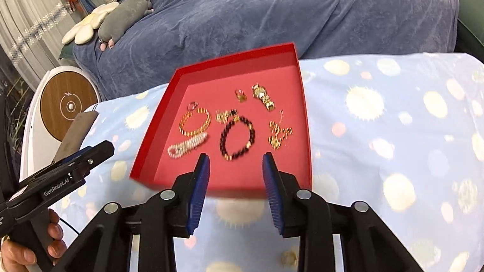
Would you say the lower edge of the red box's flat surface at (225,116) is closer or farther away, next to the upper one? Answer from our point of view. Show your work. Normal (right, down, forward): [-0.31, -0.52, -0.79]
Result: closer
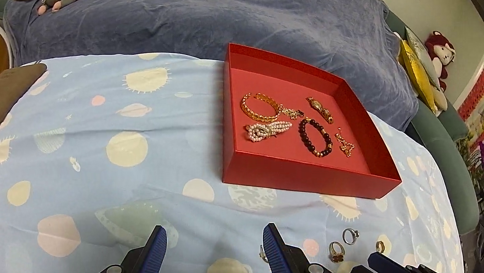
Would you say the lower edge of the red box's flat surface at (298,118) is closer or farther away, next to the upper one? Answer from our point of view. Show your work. Normal (right, down, forward): [0.27, -0.67, -0.70]
Result: closer
